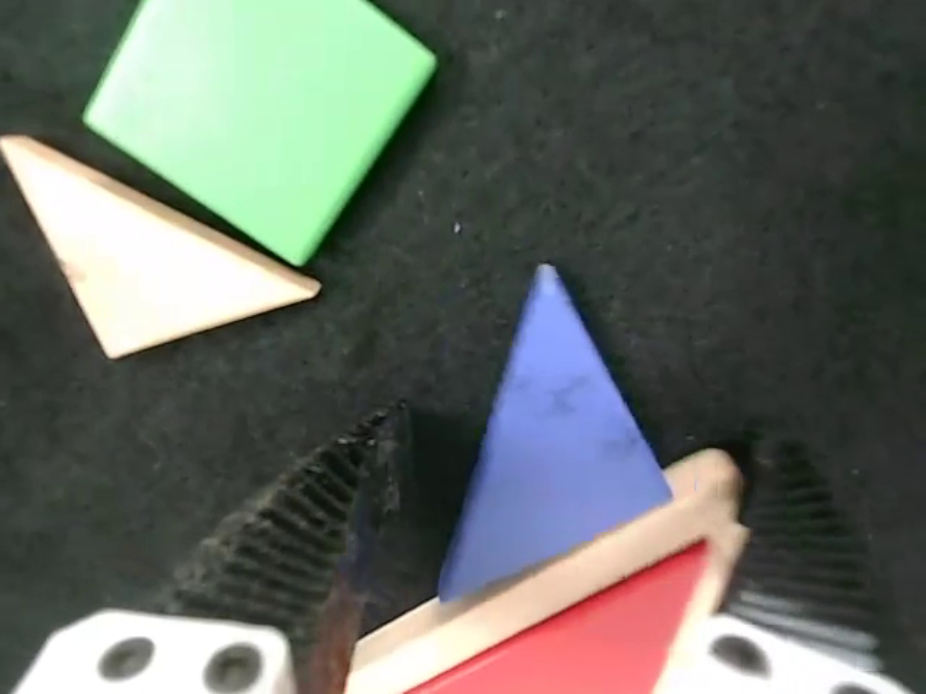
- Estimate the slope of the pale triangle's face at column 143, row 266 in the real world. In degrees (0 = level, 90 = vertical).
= 2 degrees.
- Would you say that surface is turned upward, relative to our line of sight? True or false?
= False.
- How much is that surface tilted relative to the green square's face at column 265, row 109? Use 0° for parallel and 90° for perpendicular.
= 2 degrees.
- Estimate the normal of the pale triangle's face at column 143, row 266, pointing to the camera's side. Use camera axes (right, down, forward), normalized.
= x=0.01, y=0.38, z=-0.93
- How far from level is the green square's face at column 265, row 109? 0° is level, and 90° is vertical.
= 1 degree.
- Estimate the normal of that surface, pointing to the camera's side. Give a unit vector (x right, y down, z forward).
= x=0.02, y=0.40, z=-0.92
